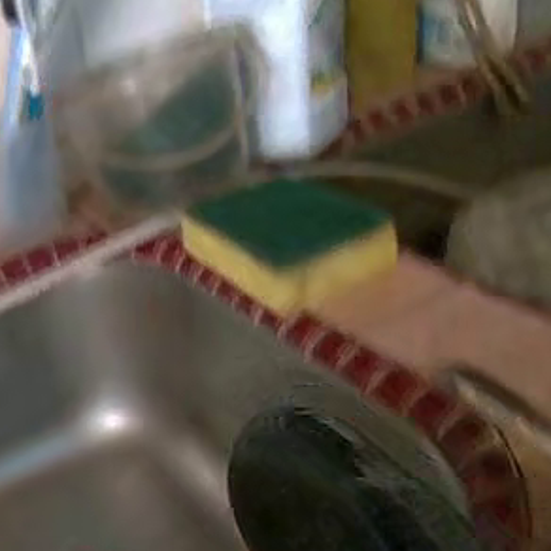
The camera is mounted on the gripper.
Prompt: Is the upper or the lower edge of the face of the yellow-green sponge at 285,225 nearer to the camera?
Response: The lower edge

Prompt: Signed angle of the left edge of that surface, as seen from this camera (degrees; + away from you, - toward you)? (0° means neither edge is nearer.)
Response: 7

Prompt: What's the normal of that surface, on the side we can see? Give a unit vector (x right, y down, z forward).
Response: (-0.06, -0.83, -0.55)

